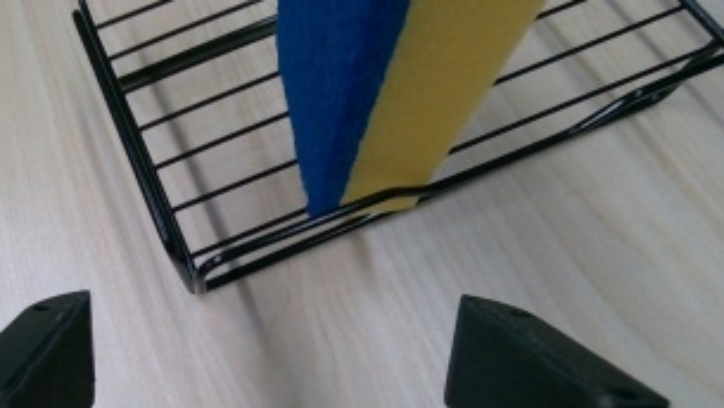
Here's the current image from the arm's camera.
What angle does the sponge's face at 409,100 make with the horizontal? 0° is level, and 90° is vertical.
89 deg.
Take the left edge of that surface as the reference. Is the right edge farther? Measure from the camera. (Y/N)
Y
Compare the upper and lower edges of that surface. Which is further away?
The lower edge.
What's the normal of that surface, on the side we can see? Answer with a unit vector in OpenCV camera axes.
x=0.22, y=0.87, z=-0.45
